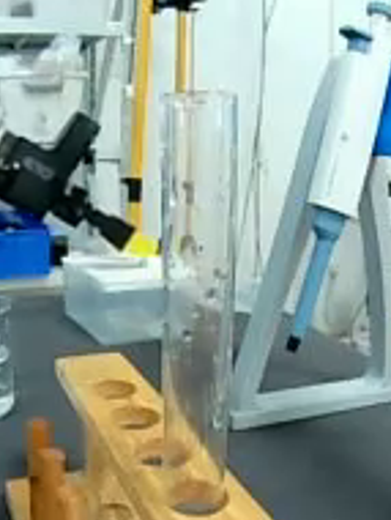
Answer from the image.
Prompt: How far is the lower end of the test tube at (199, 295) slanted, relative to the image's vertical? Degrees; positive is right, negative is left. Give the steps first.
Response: Ends: lower (193, 501); upper (198, 91)
Result: -1

